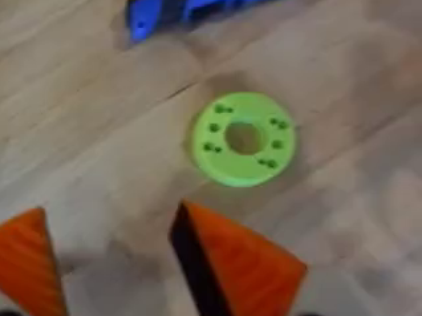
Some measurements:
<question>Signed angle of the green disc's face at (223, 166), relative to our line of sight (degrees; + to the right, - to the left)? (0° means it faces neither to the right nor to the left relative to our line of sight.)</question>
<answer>18</answer>
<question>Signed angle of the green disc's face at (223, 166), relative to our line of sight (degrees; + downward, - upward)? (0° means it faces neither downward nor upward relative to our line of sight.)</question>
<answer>-19</answer>
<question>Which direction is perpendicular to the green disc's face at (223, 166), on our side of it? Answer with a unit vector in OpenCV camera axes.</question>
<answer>x=0.28, y=-0.33, z=-0.90</answer>
